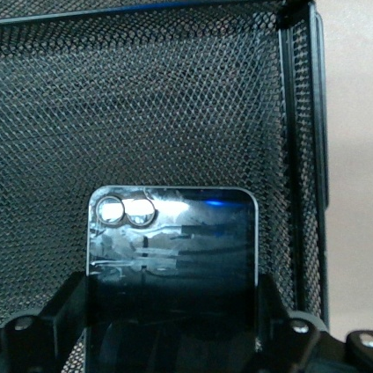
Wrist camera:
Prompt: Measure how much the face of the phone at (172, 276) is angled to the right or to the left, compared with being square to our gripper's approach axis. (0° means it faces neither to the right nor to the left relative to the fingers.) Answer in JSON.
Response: {"direction": "left", "degrees": 3}

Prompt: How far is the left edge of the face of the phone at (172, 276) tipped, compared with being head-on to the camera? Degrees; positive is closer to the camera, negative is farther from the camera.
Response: -7

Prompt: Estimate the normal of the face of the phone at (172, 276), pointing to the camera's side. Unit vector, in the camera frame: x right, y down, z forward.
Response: [-0.08, 0.04, -1.00]

